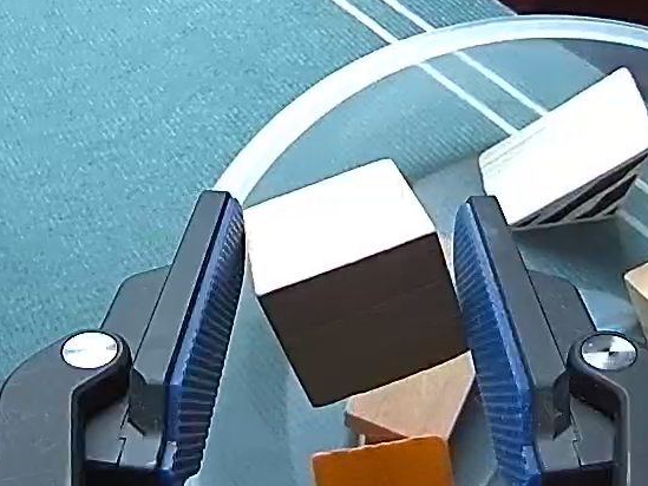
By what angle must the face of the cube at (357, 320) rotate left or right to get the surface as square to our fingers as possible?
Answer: Turn it 12° left
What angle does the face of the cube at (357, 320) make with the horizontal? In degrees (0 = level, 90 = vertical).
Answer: 59°
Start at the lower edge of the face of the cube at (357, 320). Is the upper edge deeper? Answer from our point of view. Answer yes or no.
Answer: No
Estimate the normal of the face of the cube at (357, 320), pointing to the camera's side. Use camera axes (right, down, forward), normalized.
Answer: (0.20, 0.51, -0.84)
